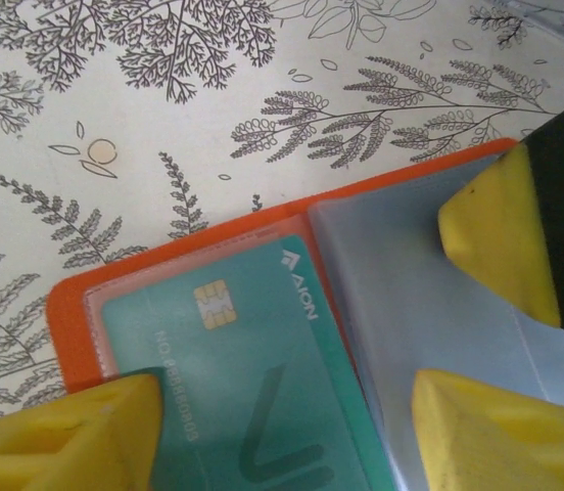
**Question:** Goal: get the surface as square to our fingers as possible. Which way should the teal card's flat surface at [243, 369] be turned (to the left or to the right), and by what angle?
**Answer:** turn it 7 degrees left

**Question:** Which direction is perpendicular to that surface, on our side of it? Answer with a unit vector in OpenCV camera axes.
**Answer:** [0.10, -0.17, -0.98]

